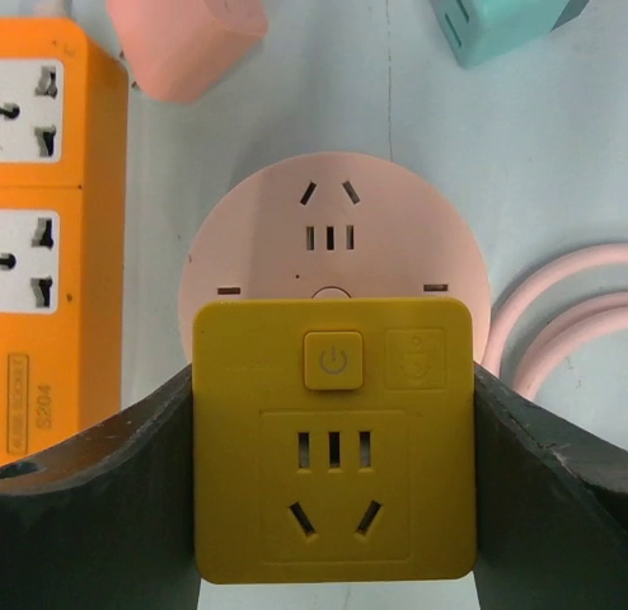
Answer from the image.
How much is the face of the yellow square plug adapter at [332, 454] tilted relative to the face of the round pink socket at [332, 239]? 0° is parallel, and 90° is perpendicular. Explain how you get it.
Normal (right, down, forward): x=-0.04, y=-0.09, z=-1.00
Other normal: x=-0.11, y=-0.05, z=-0.99
Result: 5°
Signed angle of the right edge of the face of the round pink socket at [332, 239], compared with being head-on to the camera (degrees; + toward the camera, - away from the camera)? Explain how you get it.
Normal (right, down, forward): x=-0.11, y=-0.05, z=-0.99
Result: 4
